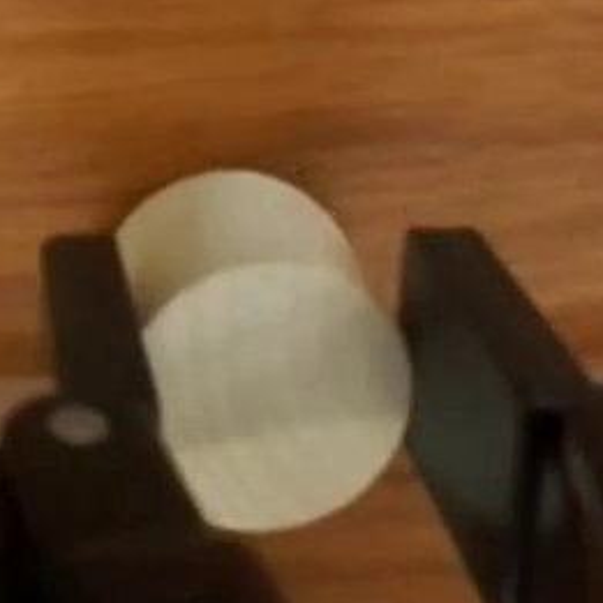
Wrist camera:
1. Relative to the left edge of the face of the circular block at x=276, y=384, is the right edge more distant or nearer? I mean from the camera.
More distant
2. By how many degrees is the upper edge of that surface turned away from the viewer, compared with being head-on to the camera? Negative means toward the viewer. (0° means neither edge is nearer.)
-13
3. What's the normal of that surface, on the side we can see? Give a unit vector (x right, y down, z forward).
(0.22, 0.17, -0.96)
